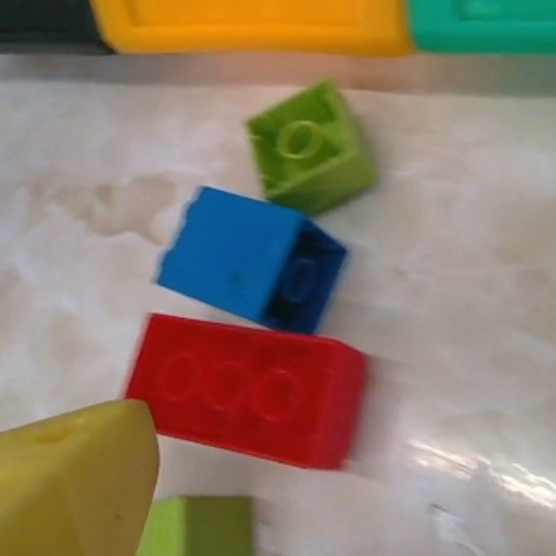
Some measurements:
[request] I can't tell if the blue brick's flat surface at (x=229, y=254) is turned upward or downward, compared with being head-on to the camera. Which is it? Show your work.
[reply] Normal (right, down, forward): [-0.49, -0.29, -0.82]
Result: Up
